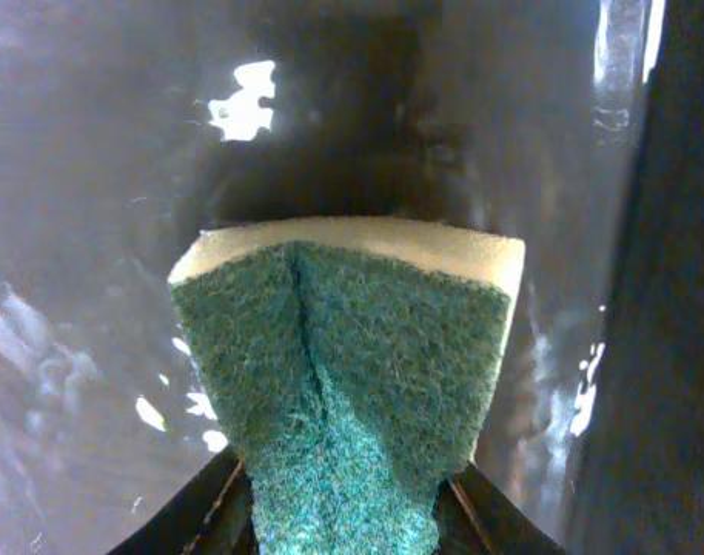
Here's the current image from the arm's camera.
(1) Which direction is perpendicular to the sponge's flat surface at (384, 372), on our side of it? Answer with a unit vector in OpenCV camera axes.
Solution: [-0.34, 0.34, -0.88]
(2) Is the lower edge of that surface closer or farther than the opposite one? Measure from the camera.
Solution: Farther
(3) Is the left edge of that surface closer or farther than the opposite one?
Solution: Farther
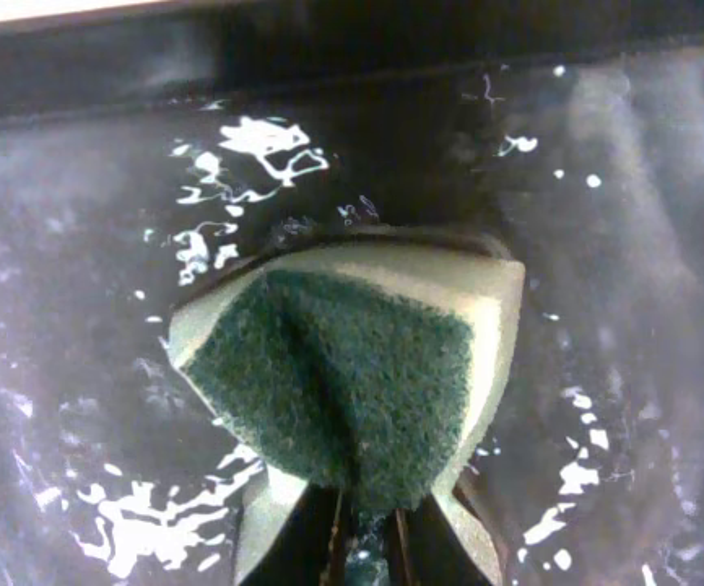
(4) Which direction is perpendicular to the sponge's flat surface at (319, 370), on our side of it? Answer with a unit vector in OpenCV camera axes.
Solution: [-0.28, 0.10, -0.95]
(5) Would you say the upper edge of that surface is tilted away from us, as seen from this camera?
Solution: Nope
